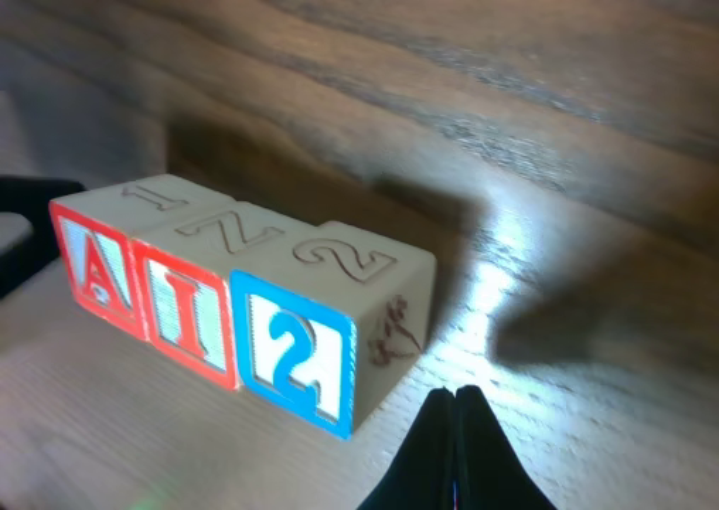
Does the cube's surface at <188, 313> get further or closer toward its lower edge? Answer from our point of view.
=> Further.
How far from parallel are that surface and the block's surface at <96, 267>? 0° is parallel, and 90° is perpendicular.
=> 1°.
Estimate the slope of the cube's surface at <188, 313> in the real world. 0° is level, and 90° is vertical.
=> 0°.
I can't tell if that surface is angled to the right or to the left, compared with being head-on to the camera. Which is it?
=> Left.
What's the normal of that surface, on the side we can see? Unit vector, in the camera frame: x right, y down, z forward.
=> [-0.58, 0.35, -0.73]
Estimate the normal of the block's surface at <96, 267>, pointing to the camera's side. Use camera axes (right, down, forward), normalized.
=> [-0.59, 0.33, -0.73]
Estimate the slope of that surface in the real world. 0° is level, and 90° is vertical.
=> 1°.
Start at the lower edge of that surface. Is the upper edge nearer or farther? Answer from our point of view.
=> Nearer.
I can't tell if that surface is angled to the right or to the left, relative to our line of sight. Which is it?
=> Left.
